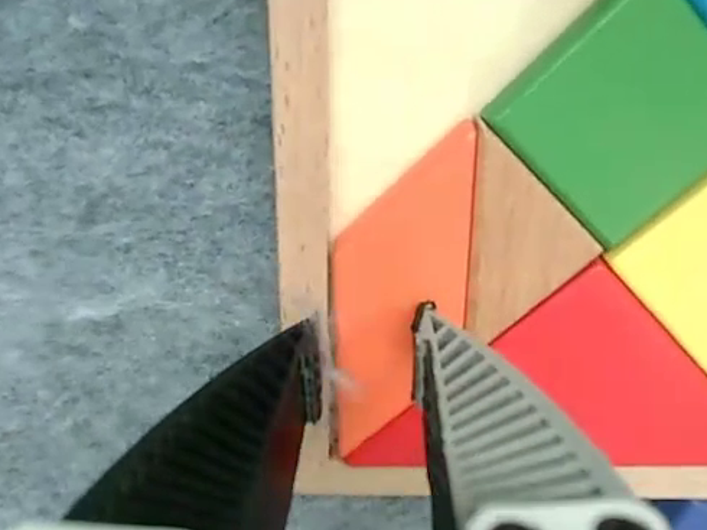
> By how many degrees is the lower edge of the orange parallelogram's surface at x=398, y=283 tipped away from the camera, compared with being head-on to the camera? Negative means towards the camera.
25
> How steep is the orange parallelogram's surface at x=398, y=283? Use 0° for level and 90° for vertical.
2 degrees
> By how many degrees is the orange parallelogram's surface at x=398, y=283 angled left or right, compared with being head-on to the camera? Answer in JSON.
{"direction": "none", "degrees": 0}
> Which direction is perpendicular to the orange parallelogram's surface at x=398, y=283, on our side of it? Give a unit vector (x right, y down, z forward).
x=-0.06, y=0.40, z=-0.92
